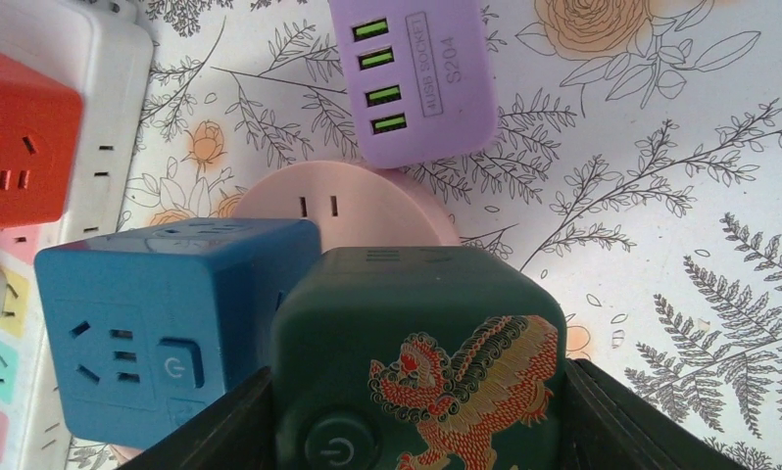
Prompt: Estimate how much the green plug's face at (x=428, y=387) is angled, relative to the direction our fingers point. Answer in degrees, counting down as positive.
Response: -21

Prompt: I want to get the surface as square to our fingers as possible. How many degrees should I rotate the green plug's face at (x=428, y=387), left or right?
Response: turn it 7° left

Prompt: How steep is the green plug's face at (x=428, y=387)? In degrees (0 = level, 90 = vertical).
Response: 19°

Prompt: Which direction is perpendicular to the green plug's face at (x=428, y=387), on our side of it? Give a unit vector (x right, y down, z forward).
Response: [0.01, 0.06, -1.00]

